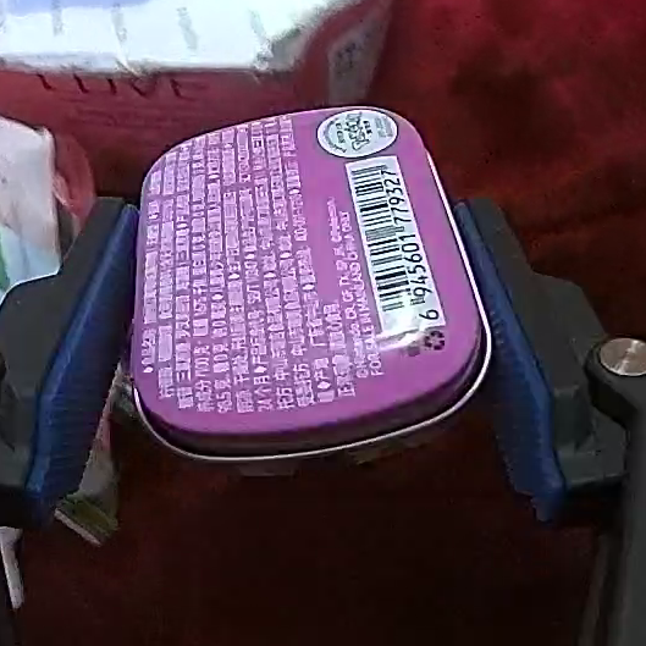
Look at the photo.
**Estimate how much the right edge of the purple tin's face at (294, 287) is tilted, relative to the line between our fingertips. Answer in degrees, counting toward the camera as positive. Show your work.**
Normal (right, down, forward): (-0.10, -0.51, -0.86)
Line between the fingertips: (1.00, 0.00, 0.03)
Result: 7

